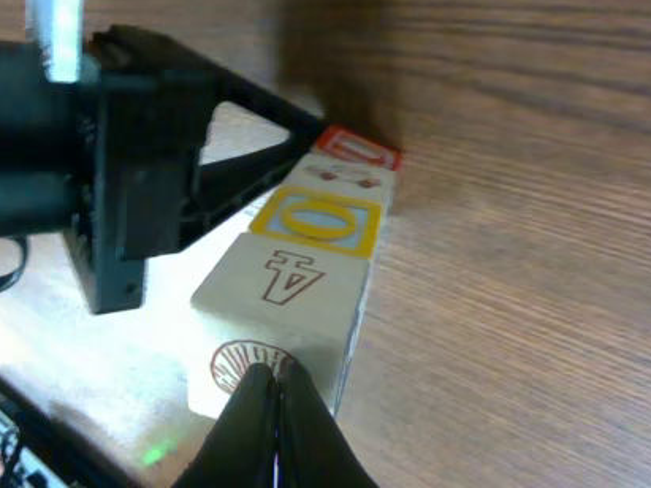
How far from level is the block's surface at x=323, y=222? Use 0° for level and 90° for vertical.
84°

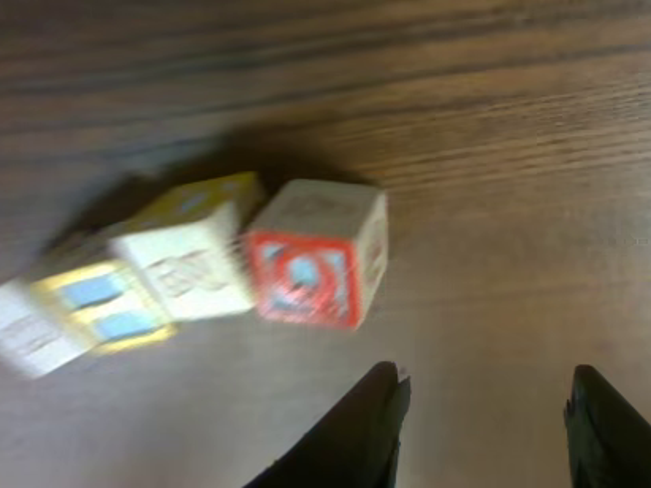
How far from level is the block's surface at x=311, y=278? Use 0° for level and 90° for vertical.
1°

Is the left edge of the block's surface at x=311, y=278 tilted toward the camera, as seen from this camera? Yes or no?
No

